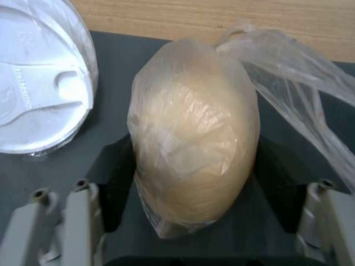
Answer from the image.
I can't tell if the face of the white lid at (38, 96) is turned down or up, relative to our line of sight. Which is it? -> down
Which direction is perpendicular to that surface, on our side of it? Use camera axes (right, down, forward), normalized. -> x=0.44, y=0.61, z=-0.66
